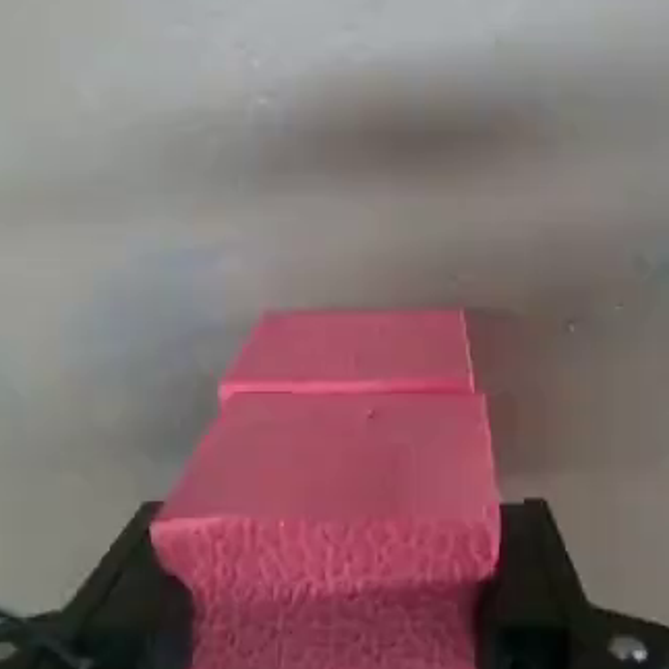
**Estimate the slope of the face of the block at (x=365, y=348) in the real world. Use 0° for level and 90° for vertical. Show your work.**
Normal (right, down, forward): [-0.05, -0.95, -0.31]
Up: [-0.09, 0.30, -0.95]
Result: 90 degrees

